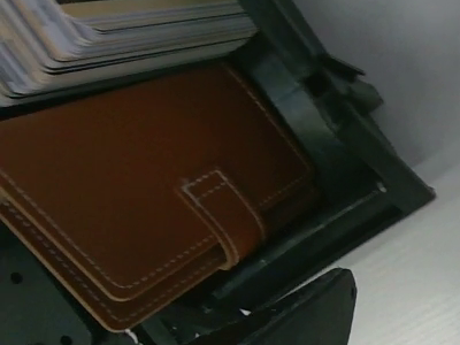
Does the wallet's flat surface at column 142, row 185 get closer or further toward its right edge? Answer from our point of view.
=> further
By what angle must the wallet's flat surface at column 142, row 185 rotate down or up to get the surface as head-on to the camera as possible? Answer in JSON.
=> {"turn": "down", "degrees": 27}
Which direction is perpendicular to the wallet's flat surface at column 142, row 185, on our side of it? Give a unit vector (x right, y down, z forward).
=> [0.33, -0.46, -0.82]
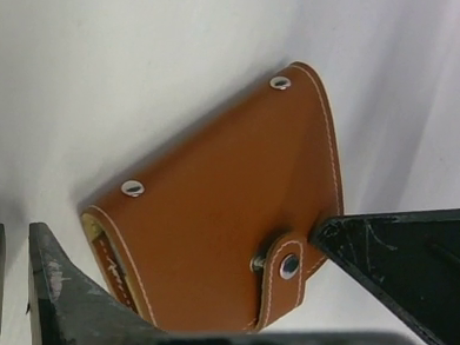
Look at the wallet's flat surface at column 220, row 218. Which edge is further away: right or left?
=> right
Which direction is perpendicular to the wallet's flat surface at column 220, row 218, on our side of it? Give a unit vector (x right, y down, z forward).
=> [0.73, 0.09, -0.68]
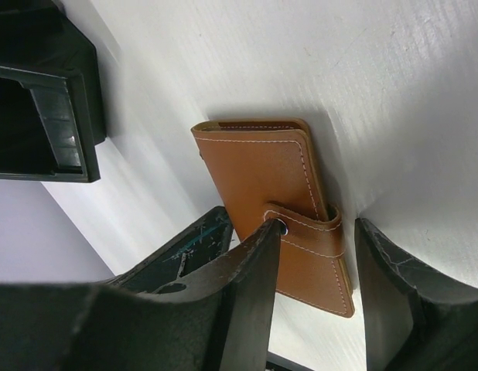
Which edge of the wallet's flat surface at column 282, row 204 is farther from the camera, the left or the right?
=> left
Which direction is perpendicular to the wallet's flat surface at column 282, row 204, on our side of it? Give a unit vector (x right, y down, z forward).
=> [-0.70, 0.50, -0.52]
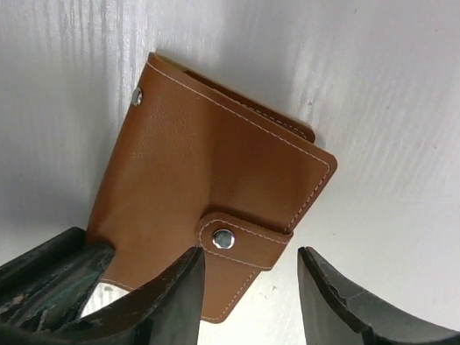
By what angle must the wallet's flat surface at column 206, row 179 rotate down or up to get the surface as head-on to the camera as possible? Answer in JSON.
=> {"turn": "up", "degrees": 22}
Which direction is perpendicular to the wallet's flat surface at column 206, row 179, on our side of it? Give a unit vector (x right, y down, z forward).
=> [-0.01, 0.36, -0.93]
